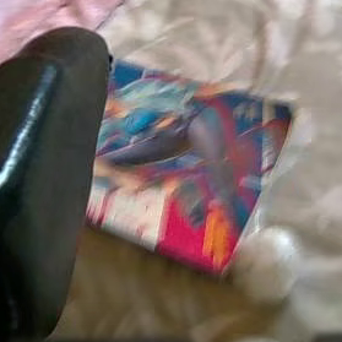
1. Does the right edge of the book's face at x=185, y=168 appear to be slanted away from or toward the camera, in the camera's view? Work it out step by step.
Normal (right, down, forward): (-0.17, -0.52, -0.84)
Result: toward
